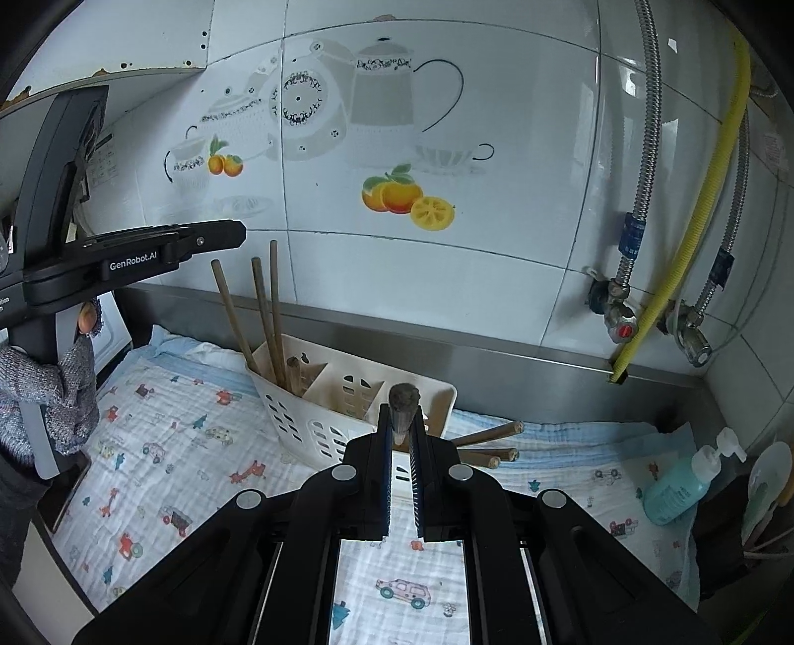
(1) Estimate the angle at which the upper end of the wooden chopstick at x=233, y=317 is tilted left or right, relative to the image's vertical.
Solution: left by 20 degrees
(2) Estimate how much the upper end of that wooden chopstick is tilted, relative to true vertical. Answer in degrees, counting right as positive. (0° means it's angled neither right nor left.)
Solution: -2
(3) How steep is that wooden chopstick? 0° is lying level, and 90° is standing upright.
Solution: 87 degrees
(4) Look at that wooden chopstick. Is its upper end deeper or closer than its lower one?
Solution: closer
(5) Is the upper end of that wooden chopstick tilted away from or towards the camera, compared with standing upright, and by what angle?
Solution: away by 2 degrees
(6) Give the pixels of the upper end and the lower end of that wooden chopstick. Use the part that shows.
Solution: x=214, y=259 and x=256, y=375
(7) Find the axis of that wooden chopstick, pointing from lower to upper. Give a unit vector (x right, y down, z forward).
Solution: (-0.01, -0.81, -0.59)
